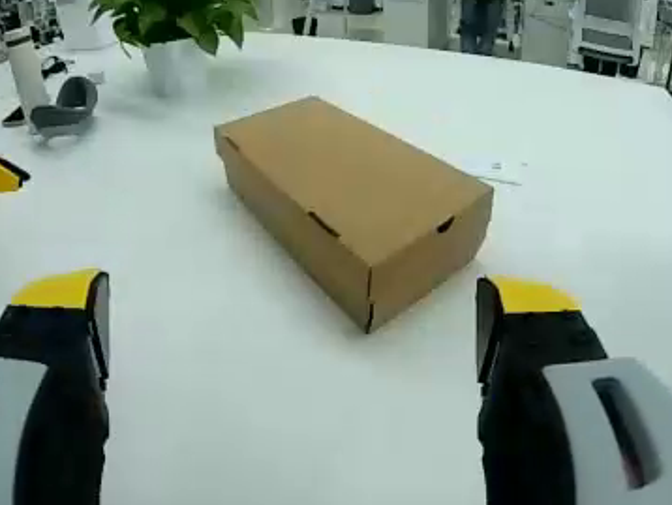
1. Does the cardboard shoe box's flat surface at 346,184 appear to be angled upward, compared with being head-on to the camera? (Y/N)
Y
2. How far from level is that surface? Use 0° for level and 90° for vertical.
1 degree
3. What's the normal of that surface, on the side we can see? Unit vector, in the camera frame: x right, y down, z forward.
[-0.02, -0.68, -0.73]
